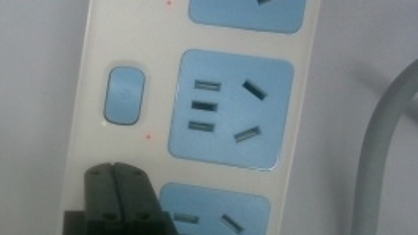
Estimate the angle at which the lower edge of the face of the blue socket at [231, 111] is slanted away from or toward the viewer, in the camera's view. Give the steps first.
Normal (right, down, forward): x=0.24, y=-0.10, z=-0.96
Result: 7° toward the viewer

